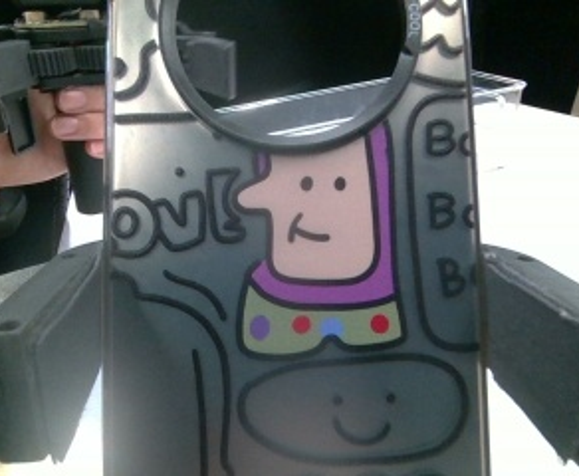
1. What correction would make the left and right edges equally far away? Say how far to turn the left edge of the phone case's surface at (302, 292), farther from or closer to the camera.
turn it farther from the camera by 3°
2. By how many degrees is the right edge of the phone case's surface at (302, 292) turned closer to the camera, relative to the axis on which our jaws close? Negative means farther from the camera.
4
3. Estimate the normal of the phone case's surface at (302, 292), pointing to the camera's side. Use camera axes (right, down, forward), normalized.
x=0.03, y=-0.07, z=-1.00
